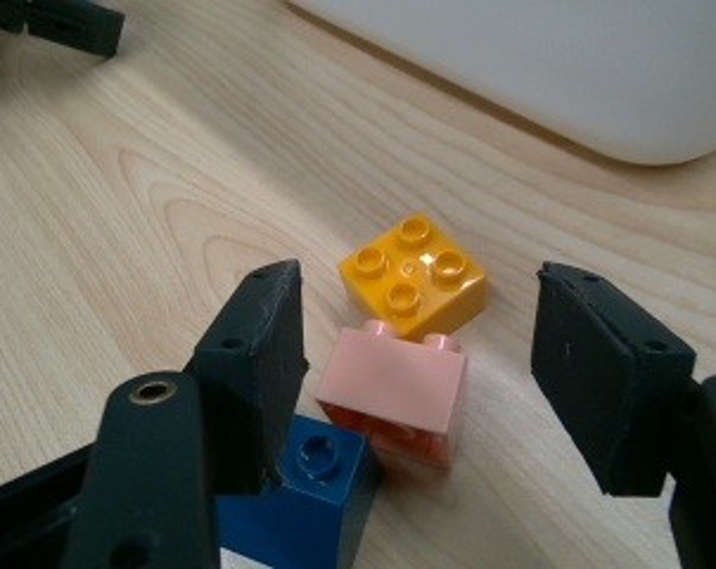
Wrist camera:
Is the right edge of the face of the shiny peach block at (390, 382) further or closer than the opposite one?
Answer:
closer
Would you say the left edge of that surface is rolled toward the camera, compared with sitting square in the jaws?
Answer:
no
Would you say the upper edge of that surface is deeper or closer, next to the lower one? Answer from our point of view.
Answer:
deeper
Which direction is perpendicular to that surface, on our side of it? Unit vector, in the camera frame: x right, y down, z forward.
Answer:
(-0.19, -0.49, -0.85)
